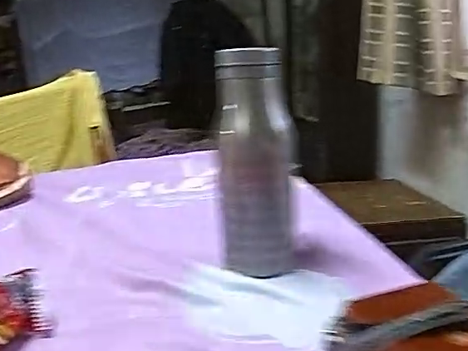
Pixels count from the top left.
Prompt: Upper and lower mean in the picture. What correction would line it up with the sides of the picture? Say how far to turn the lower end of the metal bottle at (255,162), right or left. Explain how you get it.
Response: Ends: lower (258,277); upper (248,48)
Result: turn it 2° left

